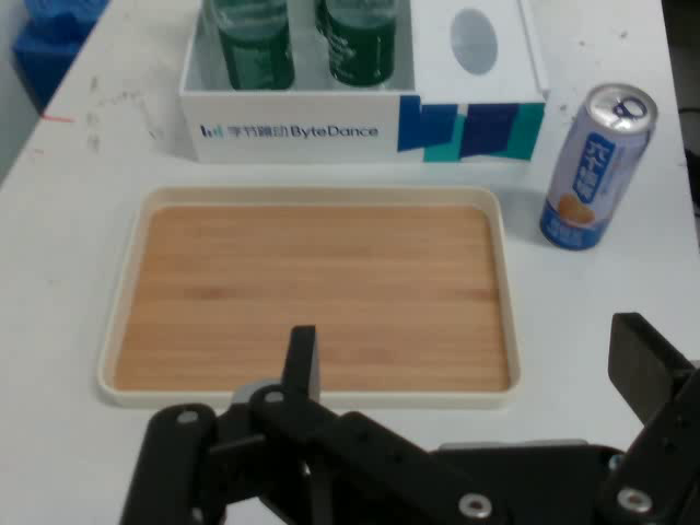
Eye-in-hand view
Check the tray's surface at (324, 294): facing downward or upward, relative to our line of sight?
Up
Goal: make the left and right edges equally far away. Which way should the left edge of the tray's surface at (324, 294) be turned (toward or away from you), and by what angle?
Turn it 3° toward me
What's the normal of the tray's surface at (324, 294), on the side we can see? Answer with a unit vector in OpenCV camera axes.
x=-0.01, y=-0.56, z=-0.83
